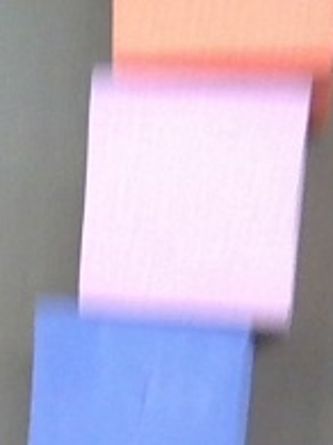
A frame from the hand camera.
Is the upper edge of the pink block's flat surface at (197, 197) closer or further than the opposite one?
further
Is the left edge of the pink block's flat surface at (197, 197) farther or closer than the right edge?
farther
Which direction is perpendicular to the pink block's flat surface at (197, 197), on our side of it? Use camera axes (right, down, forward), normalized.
x=-0.18, y=-0.16, z=-0.97
